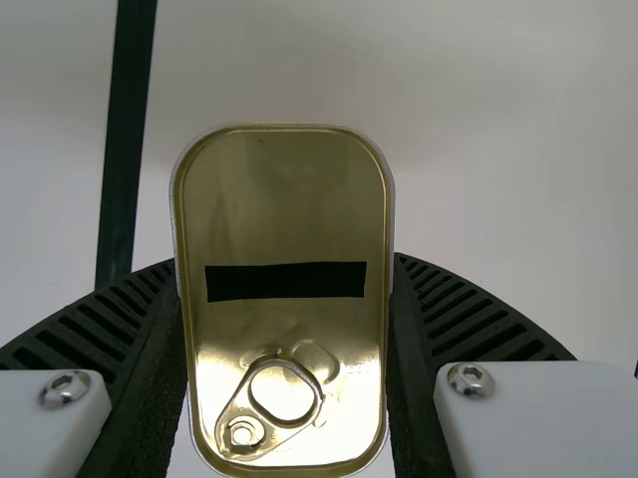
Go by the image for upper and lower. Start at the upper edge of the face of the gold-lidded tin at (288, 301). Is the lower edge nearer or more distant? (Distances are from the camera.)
more distant

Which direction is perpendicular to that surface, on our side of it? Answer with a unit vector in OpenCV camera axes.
(0.04, 0.10, -0.99)

